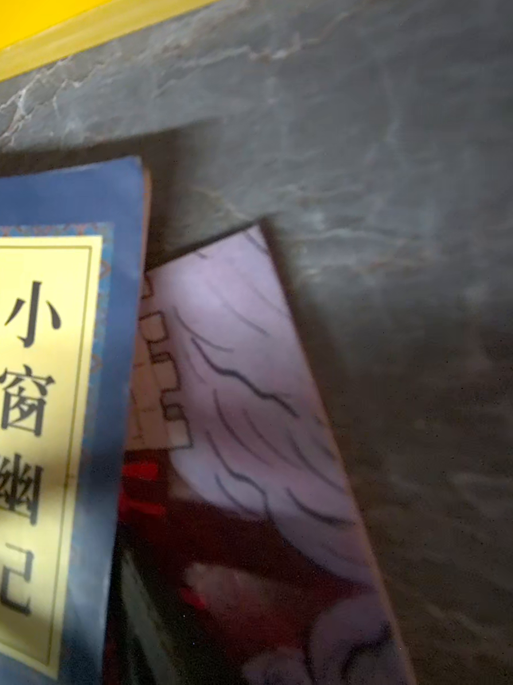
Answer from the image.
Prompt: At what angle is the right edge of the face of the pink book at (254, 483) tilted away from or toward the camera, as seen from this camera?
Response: Toward by 13 degrees

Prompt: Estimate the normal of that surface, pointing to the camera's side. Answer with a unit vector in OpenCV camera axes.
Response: x=-0.20, y=-0.07, z=-0.98

